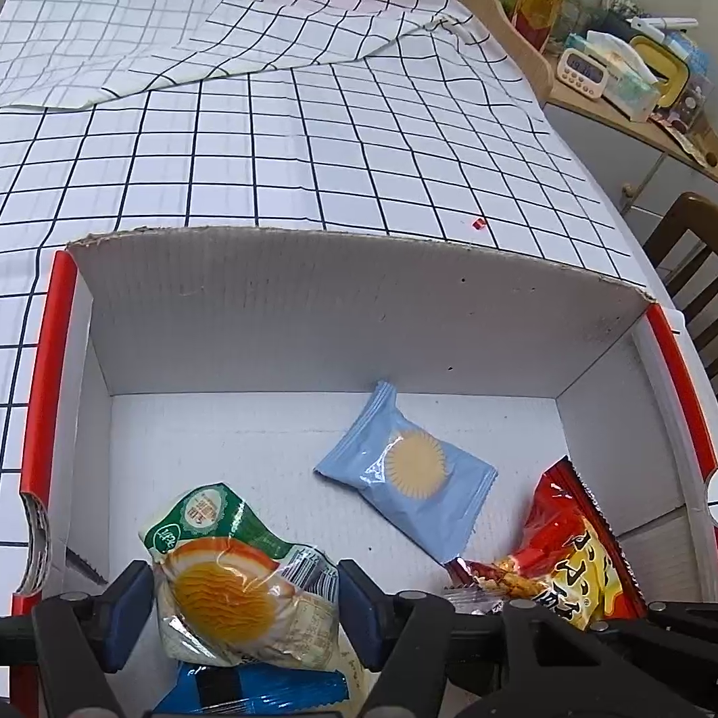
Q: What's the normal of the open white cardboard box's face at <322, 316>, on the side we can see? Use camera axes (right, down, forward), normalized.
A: x=0.17, y=0.81, z=-0.57
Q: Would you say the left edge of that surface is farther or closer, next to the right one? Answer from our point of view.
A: closer
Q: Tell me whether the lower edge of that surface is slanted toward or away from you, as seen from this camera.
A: away from me
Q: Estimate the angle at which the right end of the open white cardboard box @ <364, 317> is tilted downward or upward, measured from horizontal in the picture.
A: 0°
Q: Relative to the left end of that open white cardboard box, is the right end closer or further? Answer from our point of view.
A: further
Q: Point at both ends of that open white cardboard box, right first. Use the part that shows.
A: <651, 333> and <72, 334>
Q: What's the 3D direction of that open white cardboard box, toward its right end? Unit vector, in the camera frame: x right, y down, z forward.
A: x=0.97, y=-0.03, z=0.24
